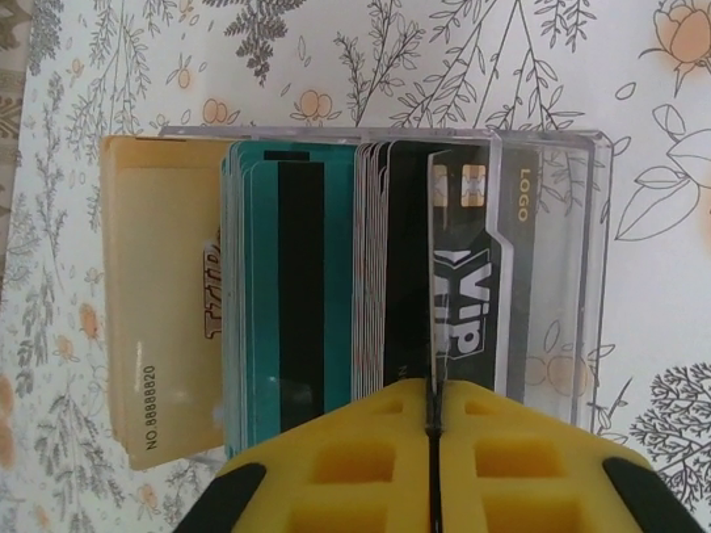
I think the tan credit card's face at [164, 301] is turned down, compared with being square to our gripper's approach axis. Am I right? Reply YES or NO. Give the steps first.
Normal (right, down, forward): x=0.43, y=0.19, z=-0.88
Fingers: x=0.12, y=-0.52, z=0.85
Result: NO
